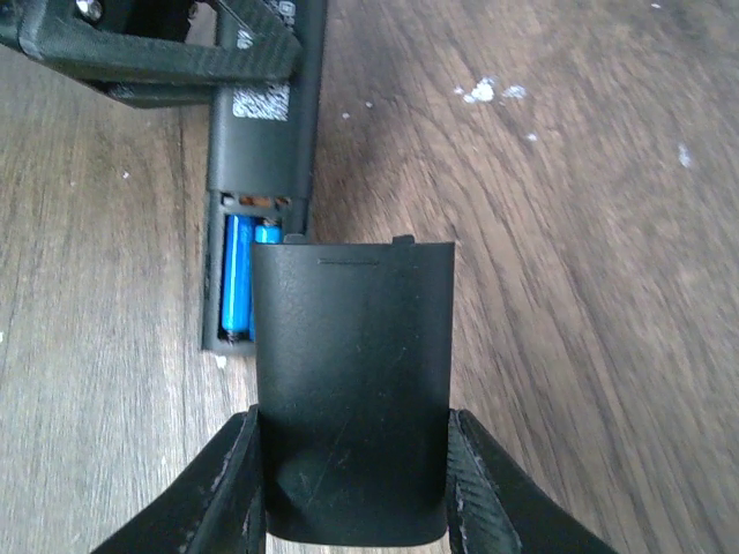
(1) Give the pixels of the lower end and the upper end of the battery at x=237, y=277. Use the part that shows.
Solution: x=236, y=339 and x=238, y=214
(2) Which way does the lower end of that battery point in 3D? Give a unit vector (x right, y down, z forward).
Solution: [-0.02, 1.00, 0.02]
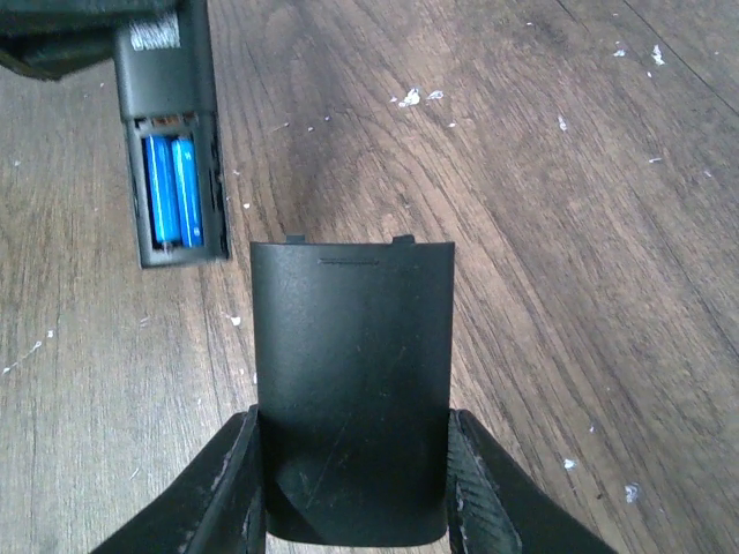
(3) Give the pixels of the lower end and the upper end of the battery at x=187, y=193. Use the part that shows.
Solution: x=194, y=246 and x=181, y=137
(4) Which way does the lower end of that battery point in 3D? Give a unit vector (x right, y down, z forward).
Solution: [0.10, 0.99, 0.06]
